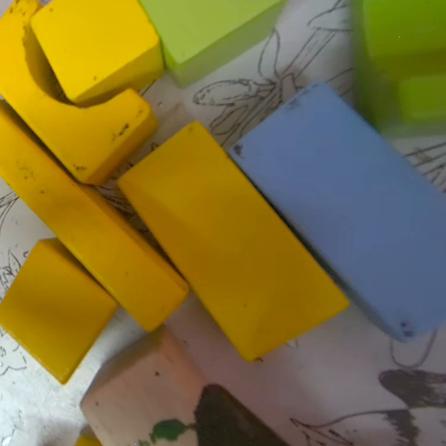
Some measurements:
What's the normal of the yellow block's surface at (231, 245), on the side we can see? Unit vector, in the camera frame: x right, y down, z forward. [0.08, 0.02, -1.00]
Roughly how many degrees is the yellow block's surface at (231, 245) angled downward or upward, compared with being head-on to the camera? 3 degrees down
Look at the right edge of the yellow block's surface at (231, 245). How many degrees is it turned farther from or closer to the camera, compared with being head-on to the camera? 5 degrees farther
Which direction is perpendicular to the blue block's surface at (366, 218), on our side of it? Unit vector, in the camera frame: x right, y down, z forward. [0.06, 0.02, -1.00]
